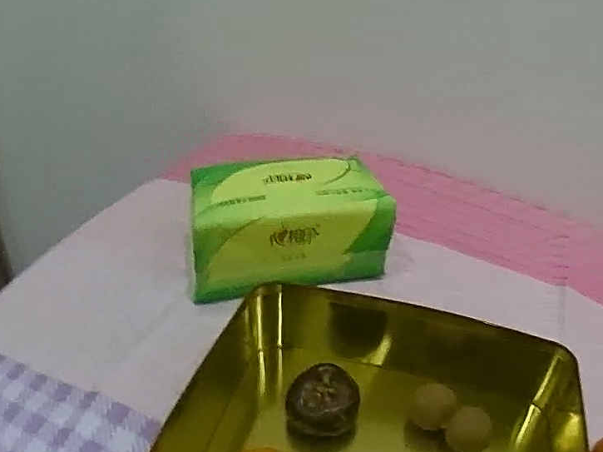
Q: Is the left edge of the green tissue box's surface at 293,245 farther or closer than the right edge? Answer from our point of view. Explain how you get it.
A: Normal (right, down, forward): [0.21, 0.42, -0.88]
Result: closer
